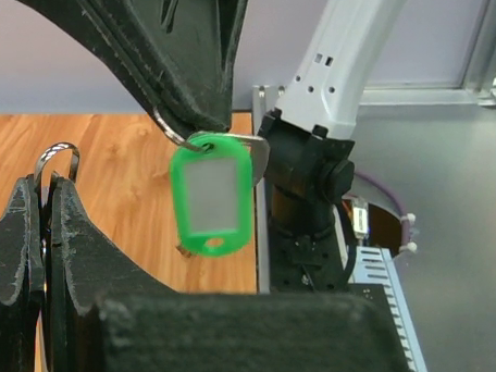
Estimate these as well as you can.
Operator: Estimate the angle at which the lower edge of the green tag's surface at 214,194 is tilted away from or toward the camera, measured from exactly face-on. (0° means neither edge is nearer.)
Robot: 26 degrees away.
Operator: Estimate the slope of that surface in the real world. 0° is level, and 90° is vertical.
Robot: 73 degrees.
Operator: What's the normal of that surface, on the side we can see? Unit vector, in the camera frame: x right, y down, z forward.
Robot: (0.03, 0.43, -0.90)
